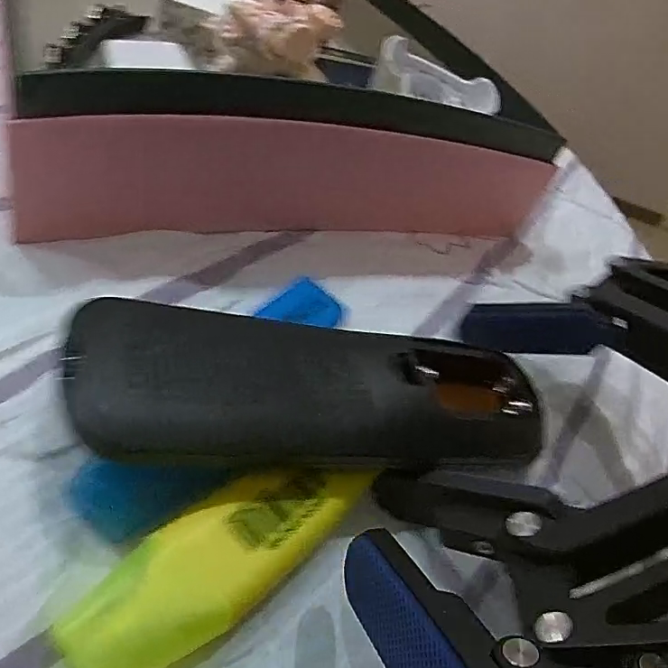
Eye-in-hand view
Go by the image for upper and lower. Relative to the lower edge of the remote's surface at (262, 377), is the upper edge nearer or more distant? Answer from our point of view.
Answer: More distant
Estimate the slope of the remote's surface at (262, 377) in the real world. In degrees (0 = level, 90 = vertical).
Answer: 5 deg
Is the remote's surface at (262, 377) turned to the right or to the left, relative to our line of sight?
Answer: Right
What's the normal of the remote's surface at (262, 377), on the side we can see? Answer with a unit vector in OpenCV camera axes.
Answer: x=0.45, y=-0.61, z=-0.65
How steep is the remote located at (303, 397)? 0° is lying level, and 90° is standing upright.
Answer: 5 deg
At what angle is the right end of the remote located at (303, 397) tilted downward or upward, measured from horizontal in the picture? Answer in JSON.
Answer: {"direction": "down", "degrees": 5}
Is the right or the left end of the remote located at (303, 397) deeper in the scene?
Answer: Right
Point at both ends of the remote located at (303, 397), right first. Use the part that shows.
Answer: (544, 417) and (57, 375)
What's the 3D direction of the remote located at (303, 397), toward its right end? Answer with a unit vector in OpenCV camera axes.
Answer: x=0.86, y=0.11, z=0.50
